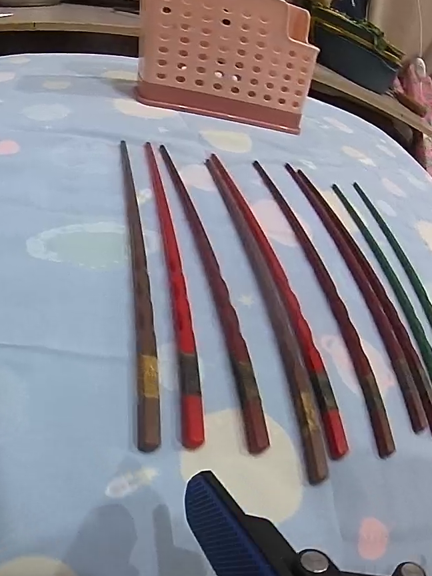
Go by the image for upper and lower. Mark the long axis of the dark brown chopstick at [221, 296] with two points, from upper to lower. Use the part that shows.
[161, 145] and [259, 453]
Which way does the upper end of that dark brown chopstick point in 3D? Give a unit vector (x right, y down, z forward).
(-0.23, -0.71, 0.66)
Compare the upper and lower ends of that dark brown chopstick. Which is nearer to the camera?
Lower.
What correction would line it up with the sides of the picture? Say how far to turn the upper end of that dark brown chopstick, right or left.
Turn it right by 18 degrees.
